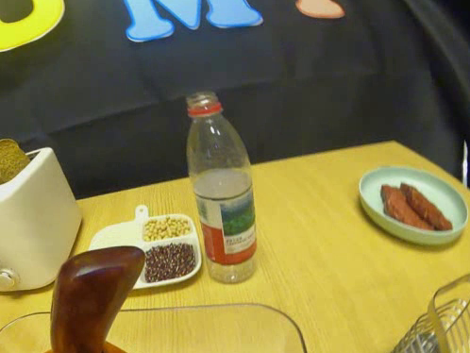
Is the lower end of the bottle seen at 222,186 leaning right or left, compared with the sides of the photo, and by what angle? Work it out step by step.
Ends: lower 230,283; upper 200,92
Result: Right by 9 degrees.
